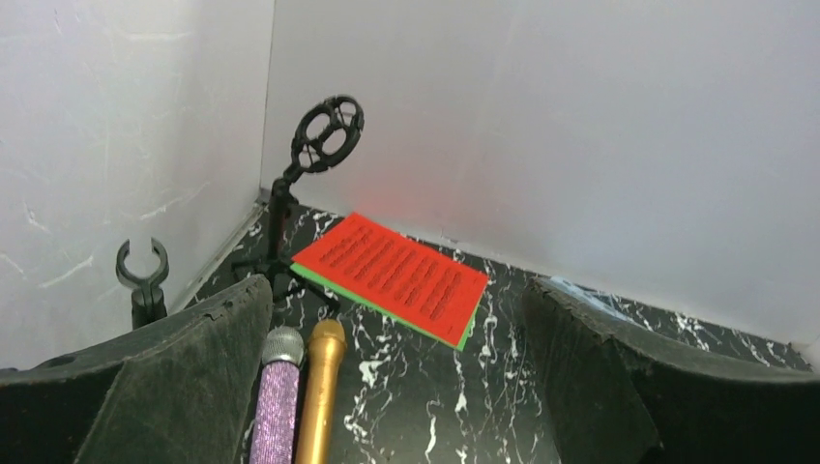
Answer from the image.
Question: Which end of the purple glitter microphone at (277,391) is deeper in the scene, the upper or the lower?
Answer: Upper.

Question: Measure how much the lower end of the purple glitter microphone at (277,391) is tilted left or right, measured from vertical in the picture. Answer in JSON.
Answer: {"direction": "left", "degrees": 7}

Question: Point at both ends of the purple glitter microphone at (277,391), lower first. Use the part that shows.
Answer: (268,463) and (285,327)

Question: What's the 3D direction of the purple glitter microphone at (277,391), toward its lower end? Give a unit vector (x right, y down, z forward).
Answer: [0.13, 0.59, -0.79]

